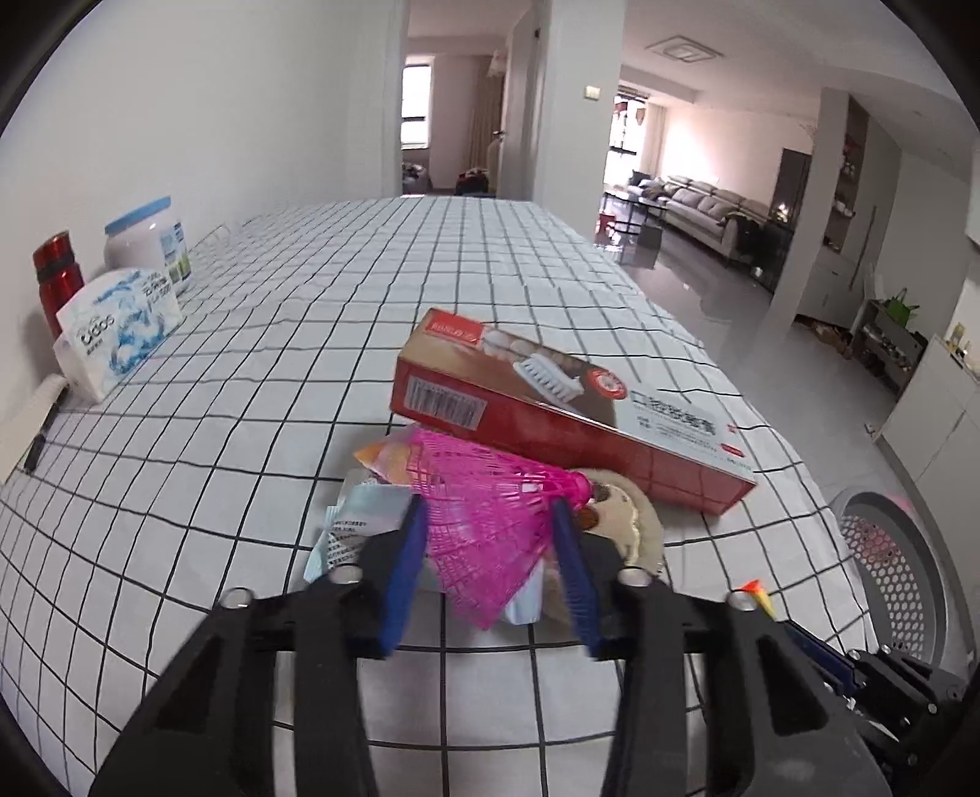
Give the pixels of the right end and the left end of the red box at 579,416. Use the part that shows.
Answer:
754,483 and 400,352
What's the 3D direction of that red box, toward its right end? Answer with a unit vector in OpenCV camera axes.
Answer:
(0.94, 0.33, 0.05)
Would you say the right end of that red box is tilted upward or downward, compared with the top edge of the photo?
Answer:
down
